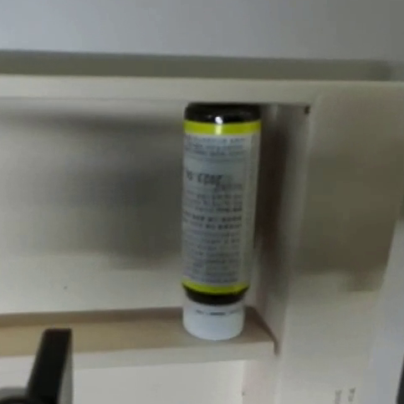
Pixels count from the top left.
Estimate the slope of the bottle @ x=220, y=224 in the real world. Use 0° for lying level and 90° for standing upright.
3°
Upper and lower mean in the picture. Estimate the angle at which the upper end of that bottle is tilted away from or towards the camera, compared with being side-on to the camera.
Towards by 20°
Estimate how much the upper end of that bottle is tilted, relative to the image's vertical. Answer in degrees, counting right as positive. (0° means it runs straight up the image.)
4
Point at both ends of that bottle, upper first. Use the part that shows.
x=229, y=103 and x=212, y=340
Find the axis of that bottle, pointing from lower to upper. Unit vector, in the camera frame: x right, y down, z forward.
x=0.05, y=-0.95, z=-0.30
